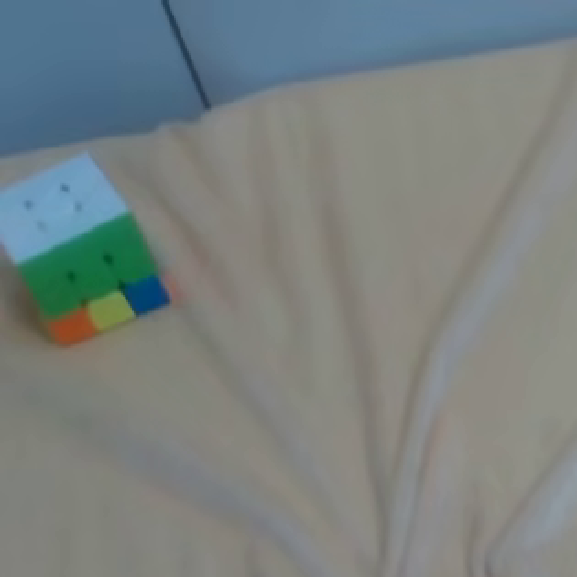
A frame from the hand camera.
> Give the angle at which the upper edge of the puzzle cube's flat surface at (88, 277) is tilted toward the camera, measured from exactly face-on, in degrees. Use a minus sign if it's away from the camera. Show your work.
Normal (right, down, forward): x=0.34, y=0.51, z=-0.79
Result: 31
